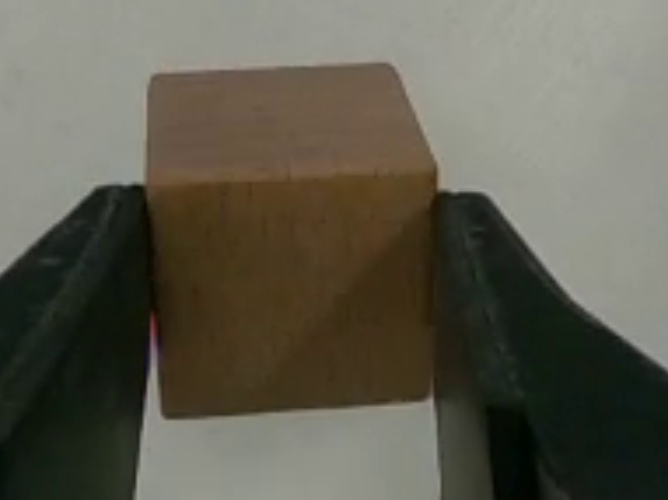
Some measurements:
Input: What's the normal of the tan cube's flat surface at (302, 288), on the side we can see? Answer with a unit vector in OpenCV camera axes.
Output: (0.11, 0.45, -0.89)
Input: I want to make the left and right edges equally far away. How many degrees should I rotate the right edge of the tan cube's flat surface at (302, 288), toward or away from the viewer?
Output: turn it toward the viewer by 6 degrees
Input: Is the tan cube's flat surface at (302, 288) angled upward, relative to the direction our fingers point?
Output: yes
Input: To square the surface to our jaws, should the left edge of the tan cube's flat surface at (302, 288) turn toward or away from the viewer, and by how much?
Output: turn it away from the viewer by 6 degrees
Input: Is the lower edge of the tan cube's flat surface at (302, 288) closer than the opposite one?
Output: no
